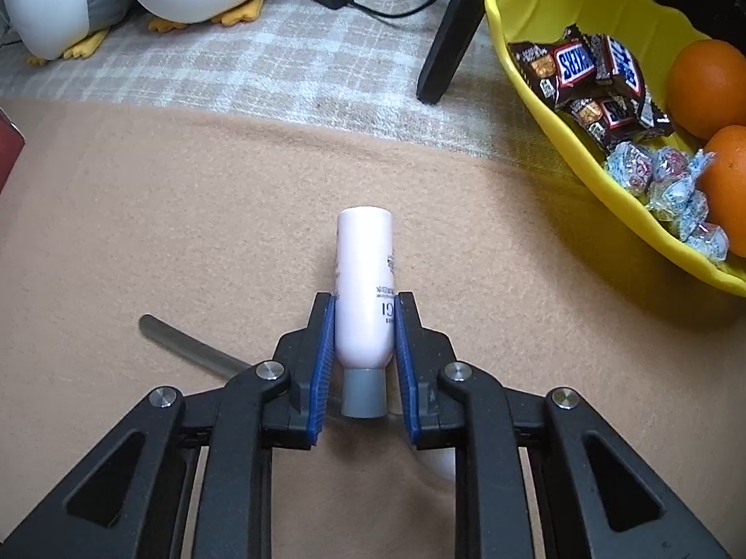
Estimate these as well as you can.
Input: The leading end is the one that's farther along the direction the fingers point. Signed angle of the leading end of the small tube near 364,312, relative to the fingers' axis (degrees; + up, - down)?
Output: 56
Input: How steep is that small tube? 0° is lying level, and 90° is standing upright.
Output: 6°
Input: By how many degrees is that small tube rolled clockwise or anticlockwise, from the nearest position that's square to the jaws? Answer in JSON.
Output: {"direction": "clockwise", "degrees": 1}
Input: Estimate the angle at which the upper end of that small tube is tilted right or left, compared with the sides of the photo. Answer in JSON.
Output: {"direction": "right", "degrees": 1}
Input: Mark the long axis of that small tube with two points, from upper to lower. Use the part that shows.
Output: 366,206 and 363,418
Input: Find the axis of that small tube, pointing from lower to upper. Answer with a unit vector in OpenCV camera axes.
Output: [0.01, -0.99, 0.14]
